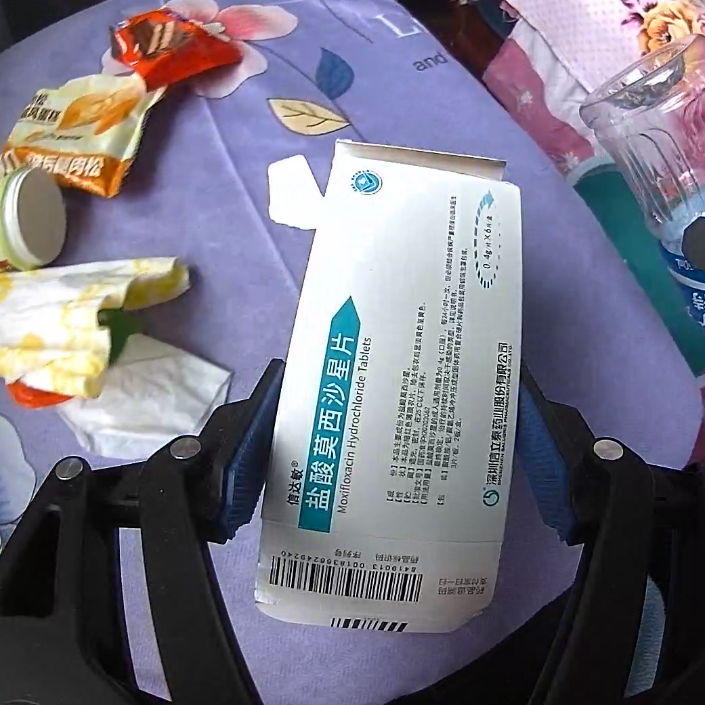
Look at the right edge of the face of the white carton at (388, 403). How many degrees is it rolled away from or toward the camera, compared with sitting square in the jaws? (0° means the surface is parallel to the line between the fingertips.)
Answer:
Away from the camera by 5 degrees
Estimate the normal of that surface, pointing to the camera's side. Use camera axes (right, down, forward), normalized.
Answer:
[0.01, -0.23, -0.97]
